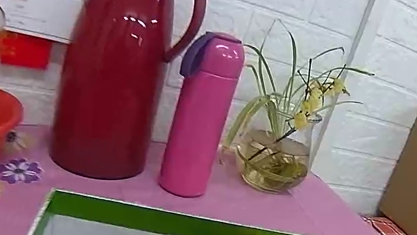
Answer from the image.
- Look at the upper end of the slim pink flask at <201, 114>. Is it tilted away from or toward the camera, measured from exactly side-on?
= toward
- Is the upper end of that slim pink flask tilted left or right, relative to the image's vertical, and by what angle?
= right by 15 deg
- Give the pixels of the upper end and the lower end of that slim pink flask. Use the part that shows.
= <224, 34> and <181, 196>
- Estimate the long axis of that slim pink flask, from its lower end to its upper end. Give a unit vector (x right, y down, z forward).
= [0.25, -0.92, -0.29]
